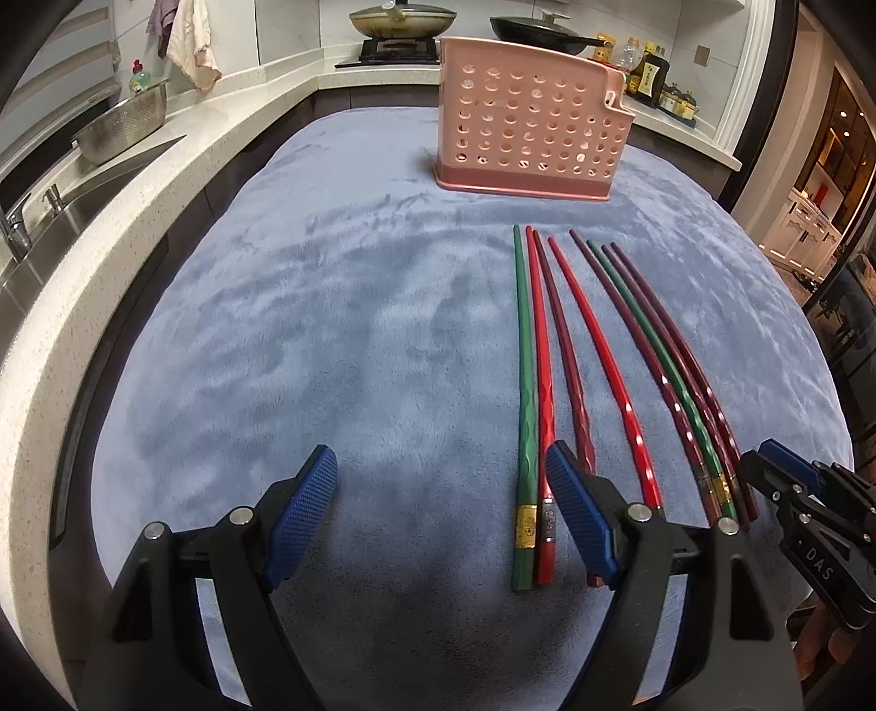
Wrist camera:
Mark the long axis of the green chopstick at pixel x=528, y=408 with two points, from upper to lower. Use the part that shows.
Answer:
x=516, y=224 and x=520, y=590
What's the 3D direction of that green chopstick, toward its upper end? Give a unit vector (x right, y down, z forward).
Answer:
(0.11, -0.83, 0.55)
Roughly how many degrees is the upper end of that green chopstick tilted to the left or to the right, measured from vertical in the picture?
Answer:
1° to the left
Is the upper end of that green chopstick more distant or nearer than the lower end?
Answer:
more distant
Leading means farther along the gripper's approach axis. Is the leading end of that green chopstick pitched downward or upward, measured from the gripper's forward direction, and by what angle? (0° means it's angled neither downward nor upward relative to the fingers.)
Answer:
41° upward
